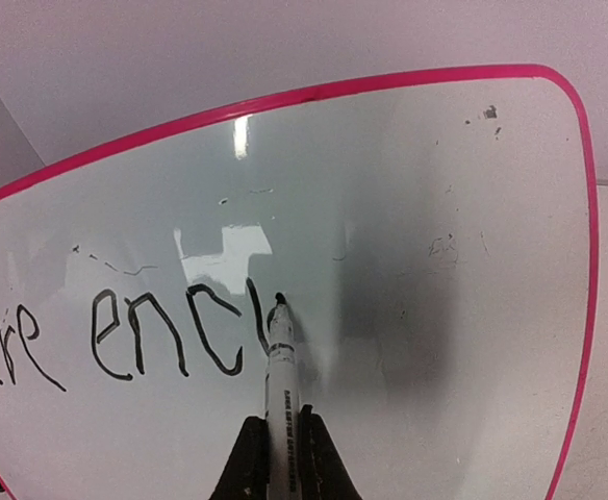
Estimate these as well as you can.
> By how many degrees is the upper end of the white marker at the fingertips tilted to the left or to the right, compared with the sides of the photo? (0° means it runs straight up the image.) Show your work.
Ends: upper (280, 293); lower (284, 499)
Result: 1° left
